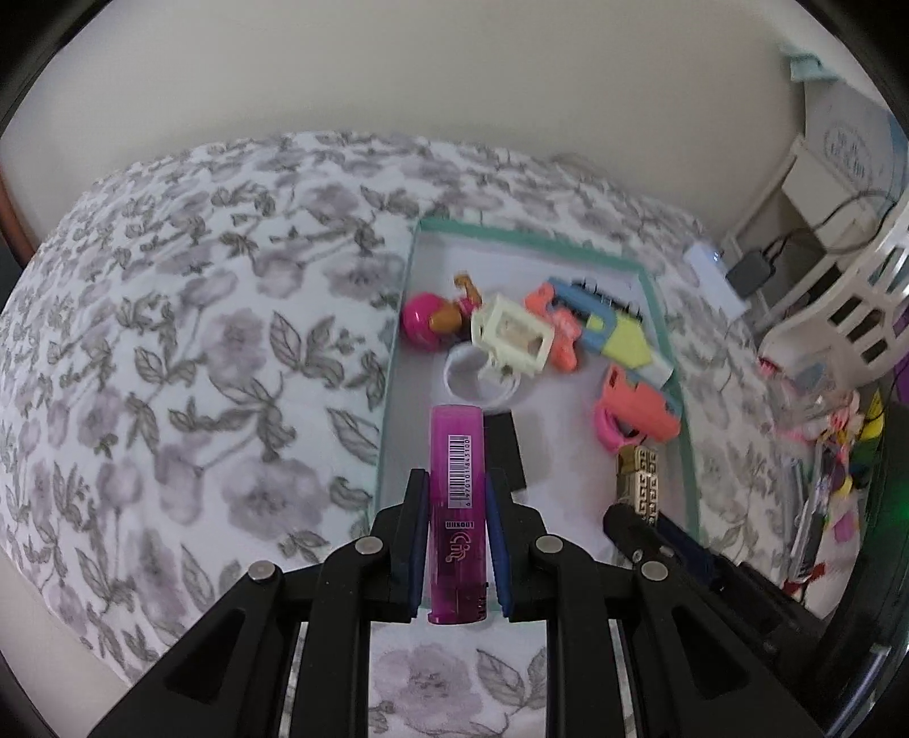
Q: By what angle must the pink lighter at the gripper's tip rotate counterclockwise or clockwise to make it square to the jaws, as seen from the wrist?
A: 0 deg
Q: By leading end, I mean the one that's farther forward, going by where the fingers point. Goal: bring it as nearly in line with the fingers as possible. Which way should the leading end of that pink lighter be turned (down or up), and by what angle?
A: turn it 52 deg down
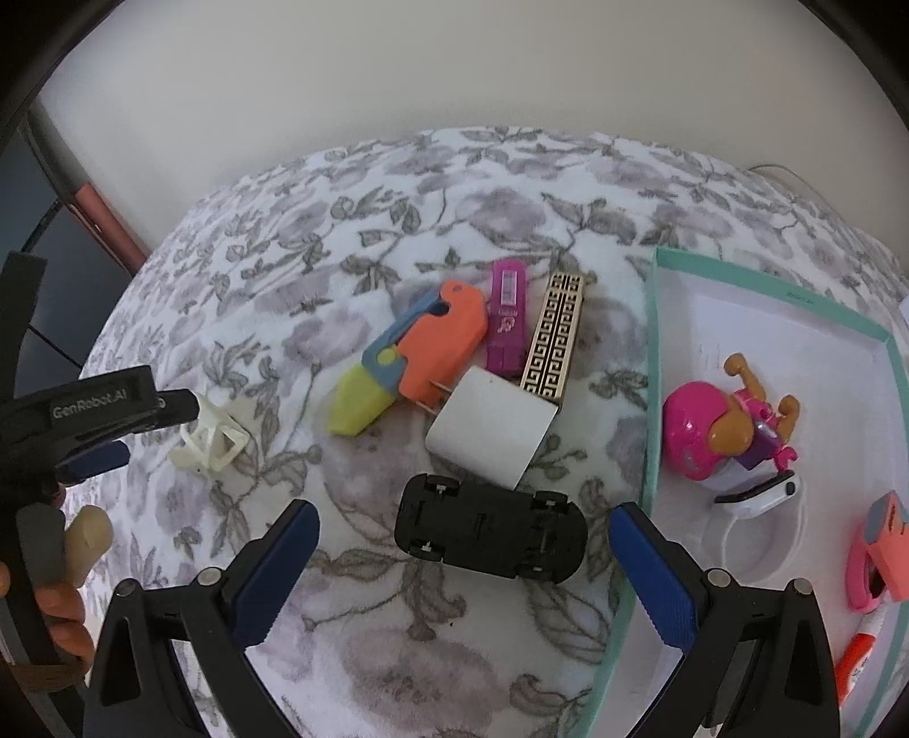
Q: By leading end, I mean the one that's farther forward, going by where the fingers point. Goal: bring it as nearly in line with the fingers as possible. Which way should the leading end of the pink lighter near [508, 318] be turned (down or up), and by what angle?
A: turn it 50 deg down
